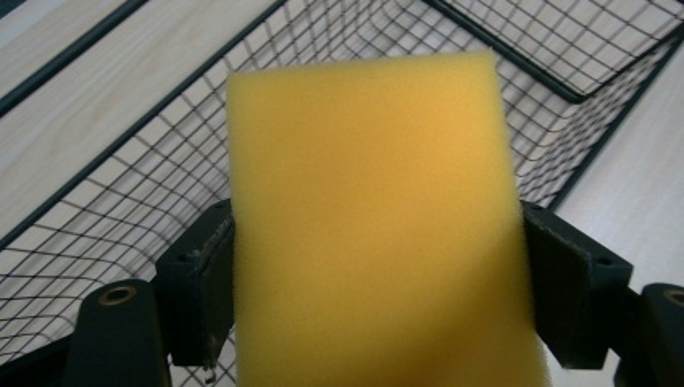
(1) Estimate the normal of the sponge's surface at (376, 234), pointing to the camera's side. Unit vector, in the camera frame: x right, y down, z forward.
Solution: (-0.01, -0.14, -0.99)
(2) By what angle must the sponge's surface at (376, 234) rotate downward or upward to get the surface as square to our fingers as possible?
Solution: Turn it 25° downward.
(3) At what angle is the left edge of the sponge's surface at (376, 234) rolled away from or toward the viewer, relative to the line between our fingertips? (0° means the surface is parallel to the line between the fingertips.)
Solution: 0°.
